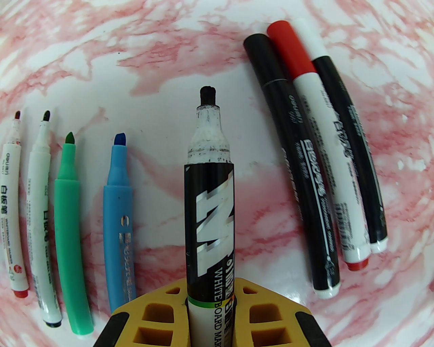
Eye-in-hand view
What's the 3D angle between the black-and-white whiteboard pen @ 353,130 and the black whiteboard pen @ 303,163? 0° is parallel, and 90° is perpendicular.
1°.

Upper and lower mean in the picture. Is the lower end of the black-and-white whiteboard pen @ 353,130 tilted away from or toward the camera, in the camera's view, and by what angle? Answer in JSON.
{"direction": "toward", "degrees": 7}

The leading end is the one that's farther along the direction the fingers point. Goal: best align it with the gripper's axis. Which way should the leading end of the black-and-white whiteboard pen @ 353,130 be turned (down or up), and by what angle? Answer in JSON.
{"turn": "down", "degrees": 56}

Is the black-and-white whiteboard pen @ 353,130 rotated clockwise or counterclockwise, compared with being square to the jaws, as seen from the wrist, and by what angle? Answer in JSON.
{"direction": "counterclockwise", "degrees": 18}

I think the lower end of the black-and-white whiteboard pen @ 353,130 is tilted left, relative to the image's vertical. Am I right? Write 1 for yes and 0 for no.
0

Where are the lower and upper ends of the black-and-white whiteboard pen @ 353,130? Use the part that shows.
379,252 and 297,18

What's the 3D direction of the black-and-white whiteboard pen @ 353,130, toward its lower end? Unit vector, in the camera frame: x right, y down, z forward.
x=0.27, y=0.96, z=-0.10

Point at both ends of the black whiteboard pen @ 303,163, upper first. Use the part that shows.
254,34 and 327,298

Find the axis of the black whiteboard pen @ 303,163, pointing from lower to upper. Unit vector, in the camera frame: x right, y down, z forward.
x=-0.25, y=-0.96, z=0.10

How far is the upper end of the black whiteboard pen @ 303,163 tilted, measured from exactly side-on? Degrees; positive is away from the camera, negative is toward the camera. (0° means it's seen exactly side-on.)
3

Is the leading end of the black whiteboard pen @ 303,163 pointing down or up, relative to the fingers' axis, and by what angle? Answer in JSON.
{"direction": "up", "degrees": 56}

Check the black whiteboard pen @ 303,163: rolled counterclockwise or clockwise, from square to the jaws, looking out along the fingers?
Counterclockwise.

